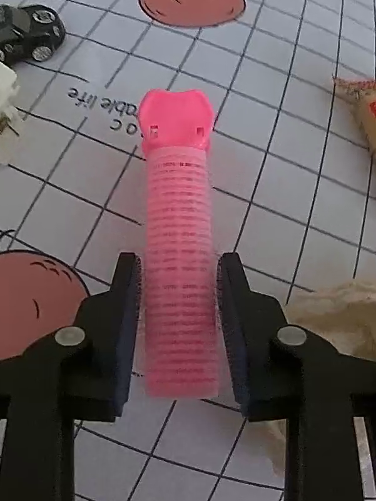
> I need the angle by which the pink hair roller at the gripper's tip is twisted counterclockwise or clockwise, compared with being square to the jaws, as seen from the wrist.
counterclockwise by 2 degrees
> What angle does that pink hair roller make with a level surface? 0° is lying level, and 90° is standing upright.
5 degrees
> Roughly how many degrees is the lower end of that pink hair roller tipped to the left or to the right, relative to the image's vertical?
to the right by 2 degrees
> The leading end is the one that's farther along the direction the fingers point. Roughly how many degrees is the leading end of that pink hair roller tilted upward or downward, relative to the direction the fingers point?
upward by 51 degrees
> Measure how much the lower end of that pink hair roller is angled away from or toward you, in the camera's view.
toward me by 14 degrees
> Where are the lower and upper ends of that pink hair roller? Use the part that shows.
(184, 399) and (174, 89)
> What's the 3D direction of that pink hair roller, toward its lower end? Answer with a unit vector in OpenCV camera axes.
[0.04, 0.98, -0.19]
